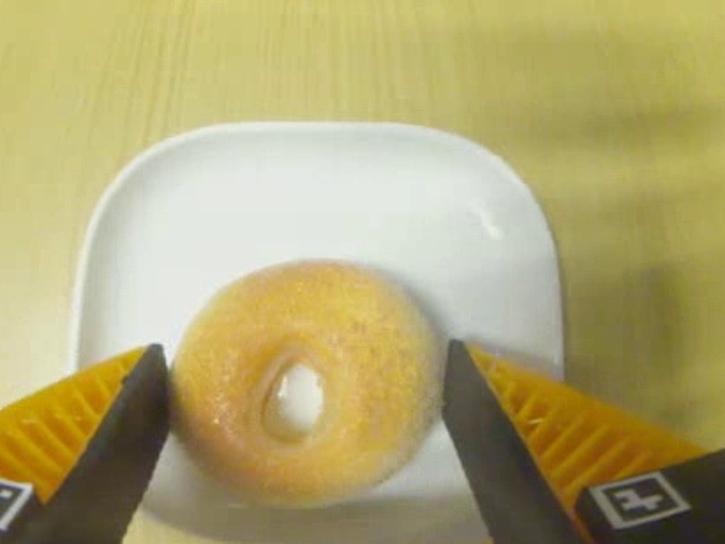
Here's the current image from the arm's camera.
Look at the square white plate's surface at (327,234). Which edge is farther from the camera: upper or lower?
Upper

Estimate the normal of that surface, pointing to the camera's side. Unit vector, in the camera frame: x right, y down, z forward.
x=0.01, y=-0.09, z=-1.00

